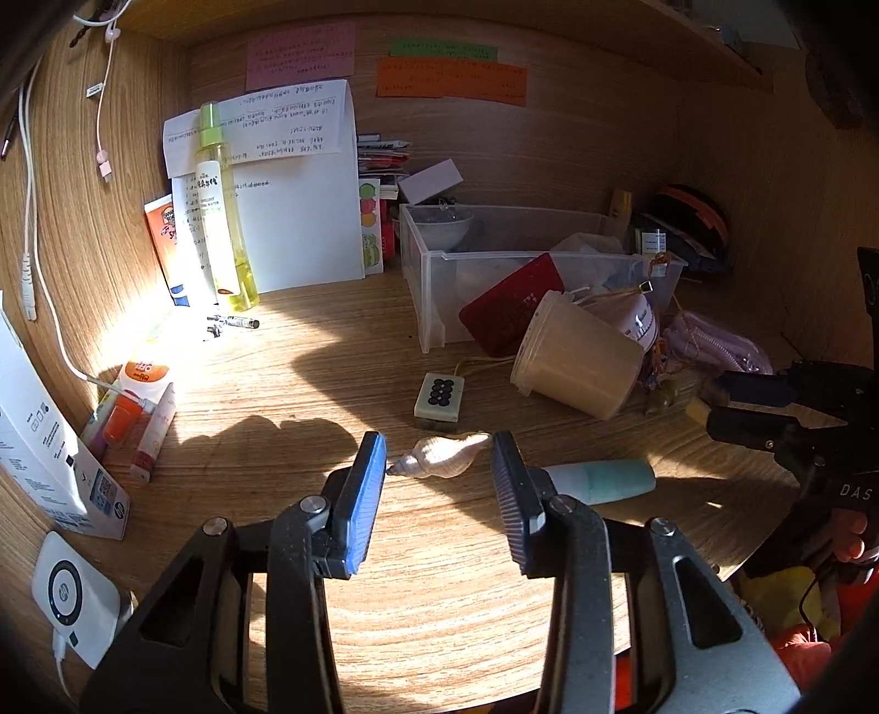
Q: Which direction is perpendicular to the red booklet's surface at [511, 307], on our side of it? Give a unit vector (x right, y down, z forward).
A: x=0.10, y=0.35, z=-0.93
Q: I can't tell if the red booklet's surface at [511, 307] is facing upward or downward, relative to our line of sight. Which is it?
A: Down.
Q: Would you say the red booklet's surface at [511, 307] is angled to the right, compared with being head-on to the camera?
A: Yes.
